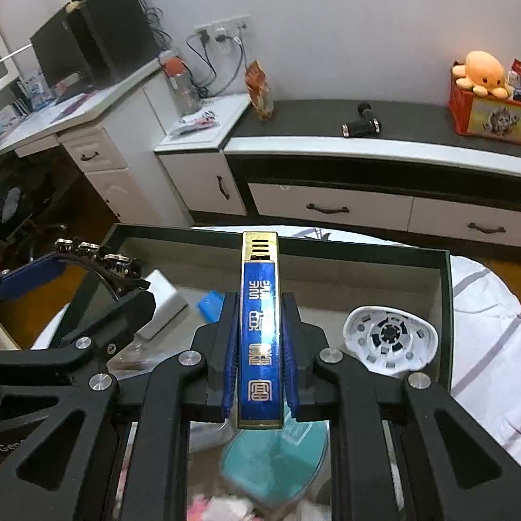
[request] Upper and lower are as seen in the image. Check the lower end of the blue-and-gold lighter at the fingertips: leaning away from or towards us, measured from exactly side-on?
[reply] Towards.
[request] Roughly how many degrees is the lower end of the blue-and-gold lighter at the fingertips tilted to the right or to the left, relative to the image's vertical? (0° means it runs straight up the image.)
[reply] 0 degrees.
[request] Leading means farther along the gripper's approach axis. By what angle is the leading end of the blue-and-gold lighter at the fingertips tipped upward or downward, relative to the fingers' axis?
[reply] 39 degrees up.
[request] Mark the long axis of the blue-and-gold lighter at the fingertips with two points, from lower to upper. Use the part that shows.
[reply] (260, 430) and (260, 231)
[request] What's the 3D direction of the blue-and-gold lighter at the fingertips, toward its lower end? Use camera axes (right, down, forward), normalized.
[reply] (0.00, 0.87, -0.50)
